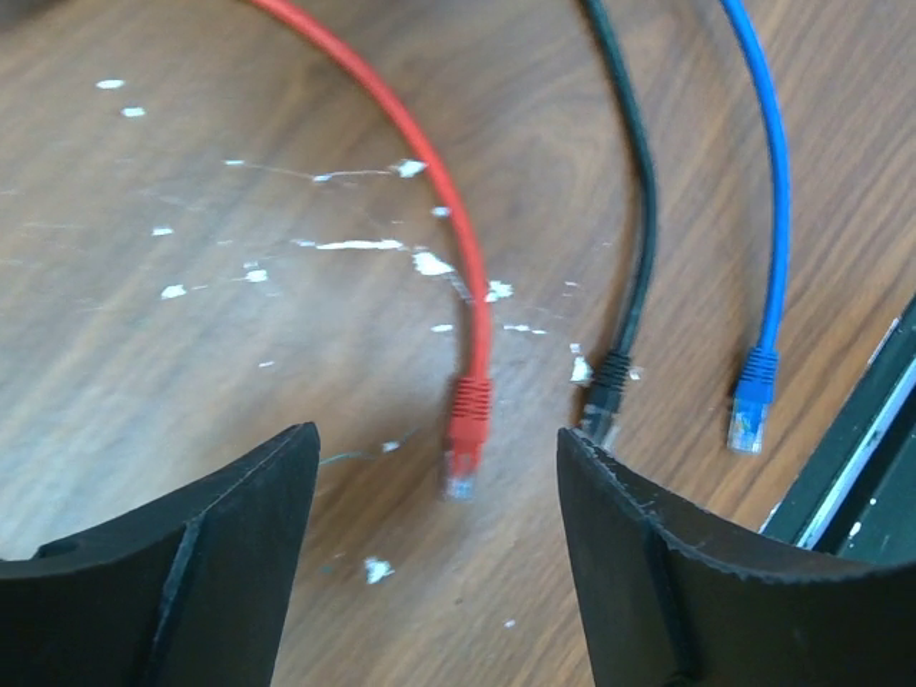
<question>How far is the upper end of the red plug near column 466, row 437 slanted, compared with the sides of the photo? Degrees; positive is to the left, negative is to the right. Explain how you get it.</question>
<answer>Ends: upper column 477, row 377; lower column 455, row 499
Result: -10</answer>
